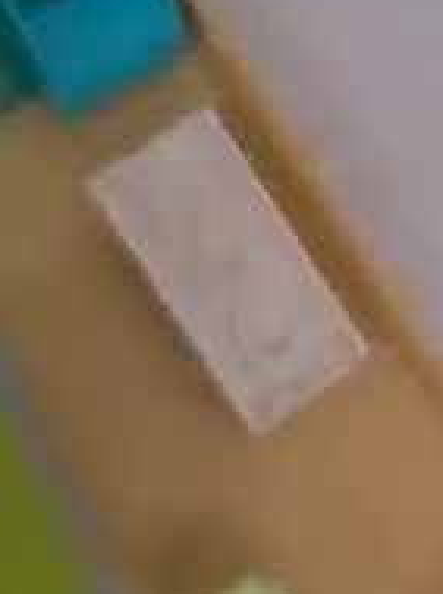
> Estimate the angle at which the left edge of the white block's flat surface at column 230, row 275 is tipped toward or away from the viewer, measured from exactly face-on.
toward by 8°
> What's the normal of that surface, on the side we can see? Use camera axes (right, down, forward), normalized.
x=0.13, y=-0.13, z=-0.98
